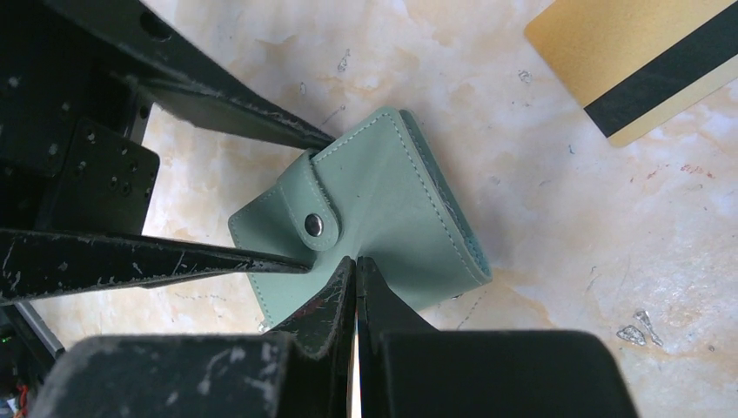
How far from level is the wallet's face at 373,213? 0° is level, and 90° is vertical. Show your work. Normal (right, down, forward): x=-0.45, y=0.09, z=-0.89
Up: x=-0.48, y=0.08, z=-0.87
Result: 2 deg.
